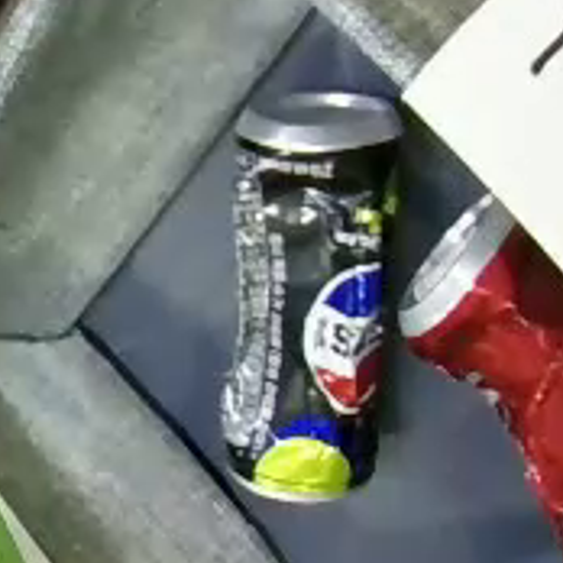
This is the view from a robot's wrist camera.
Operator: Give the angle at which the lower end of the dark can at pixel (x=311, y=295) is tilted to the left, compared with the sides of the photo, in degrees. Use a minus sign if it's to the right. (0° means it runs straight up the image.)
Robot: 3
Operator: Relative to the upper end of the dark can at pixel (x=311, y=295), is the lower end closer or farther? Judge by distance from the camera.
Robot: farther
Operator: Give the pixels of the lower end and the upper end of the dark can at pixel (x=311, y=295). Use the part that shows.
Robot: (x=292, y=498) and (x=317, y=92)
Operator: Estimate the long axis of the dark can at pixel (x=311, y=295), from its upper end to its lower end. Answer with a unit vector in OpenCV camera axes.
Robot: (-0.05, 0.96, 0.29)
